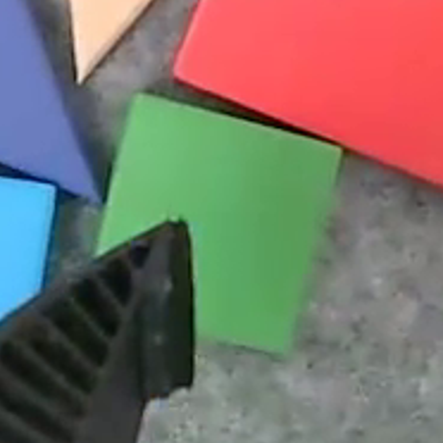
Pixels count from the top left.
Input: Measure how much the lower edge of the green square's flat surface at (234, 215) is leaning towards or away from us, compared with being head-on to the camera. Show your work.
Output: Normal (right, down, forward): [0.16, 0.13, -0.98]
Result: 7° away from us
